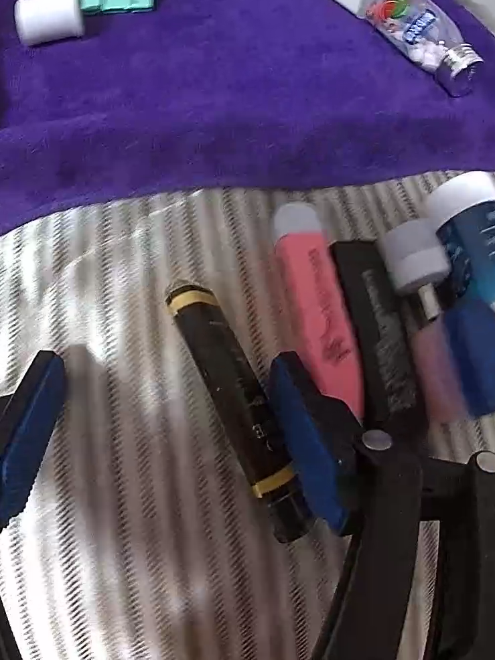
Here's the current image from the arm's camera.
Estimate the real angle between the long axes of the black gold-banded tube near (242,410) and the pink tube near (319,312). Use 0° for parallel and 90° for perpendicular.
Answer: 14 degrees
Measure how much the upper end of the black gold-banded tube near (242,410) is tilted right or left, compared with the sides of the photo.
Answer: left by 25 degrees
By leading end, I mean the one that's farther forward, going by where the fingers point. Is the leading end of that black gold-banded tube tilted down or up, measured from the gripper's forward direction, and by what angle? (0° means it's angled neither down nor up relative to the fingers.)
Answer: up by 41 degrees
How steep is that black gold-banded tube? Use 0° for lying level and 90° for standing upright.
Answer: 5 degrees
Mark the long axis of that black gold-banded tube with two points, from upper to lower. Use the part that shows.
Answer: (183,282) and (300,537)
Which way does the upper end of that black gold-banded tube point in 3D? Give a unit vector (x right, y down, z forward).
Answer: (-0.43, -0.85, 0.28)
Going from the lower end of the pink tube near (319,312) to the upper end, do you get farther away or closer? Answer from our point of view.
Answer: farther away
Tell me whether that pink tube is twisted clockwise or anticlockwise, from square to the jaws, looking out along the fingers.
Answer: anticlockwise
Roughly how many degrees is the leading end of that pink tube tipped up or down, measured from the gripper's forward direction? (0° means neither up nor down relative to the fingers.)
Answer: up by 45 degrees
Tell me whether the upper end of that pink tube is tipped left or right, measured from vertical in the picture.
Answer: left
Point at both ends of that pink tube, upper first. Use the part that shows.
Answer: (285,203) and (347,423)
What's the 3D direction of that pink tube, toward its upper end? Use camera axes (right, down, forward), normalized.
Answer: (-0.21, -0.94, 0.28)
